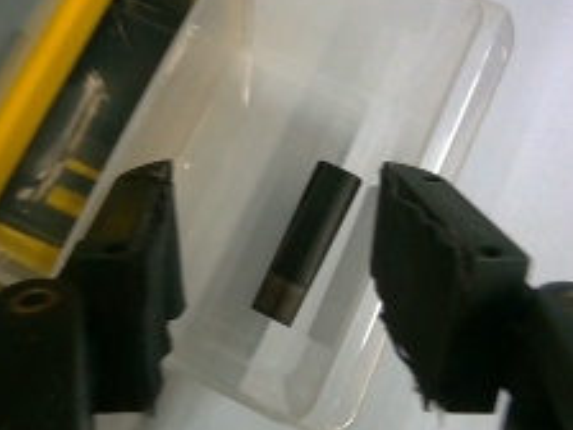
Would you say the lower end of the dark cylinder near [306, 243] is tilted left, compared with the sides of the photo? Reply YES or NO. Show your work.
Ends: lower [270, 317]; upper [342, 168]
Result: YES

